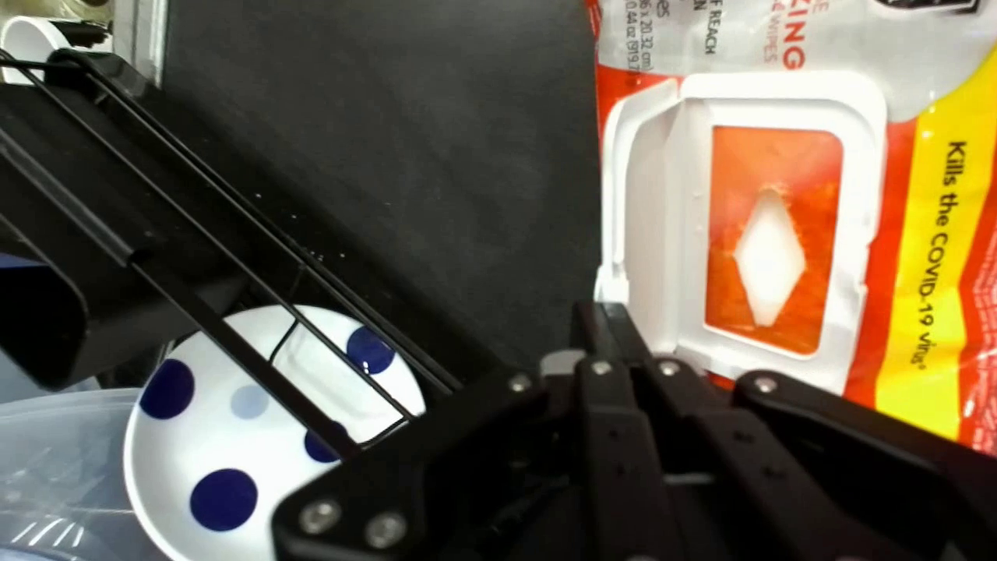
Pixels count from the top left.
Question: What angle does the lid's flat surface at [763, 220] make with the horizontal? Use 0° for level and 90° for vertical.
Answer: 11 deg

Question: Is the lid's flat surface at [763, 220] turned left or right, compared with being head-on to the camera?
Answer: left

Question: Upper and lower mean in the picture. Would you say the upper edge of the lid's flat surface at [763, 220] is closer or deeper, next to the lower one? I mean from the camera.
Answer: closer

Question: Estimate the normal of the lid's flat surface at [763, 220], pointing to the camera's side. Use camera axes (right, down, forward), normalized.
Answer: x=-0.58, y=0.23, z=-0.78

